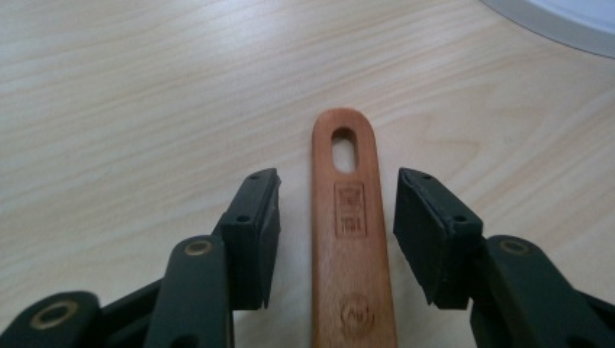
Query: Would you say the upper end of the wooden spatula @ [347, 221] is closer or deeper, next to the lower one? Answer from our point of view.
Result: Deeper.
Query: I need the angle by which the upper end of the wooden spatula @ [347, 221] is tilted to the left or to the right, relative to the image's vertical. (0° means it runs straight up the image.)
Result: Left by 3 degrees.
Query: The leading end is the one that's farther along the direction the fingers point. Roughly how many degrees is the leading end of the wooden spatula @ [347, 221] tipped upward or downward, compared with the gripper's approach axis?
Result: Up by 44 degrees.
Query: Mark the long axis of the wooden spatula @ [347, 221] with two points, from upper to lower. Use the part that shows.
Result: [342, 108] and [353, 347]
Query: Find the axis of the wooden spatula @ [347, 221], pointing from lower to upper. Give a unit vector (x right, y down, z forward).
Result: x=0.01, y=-0.89, z=0.46
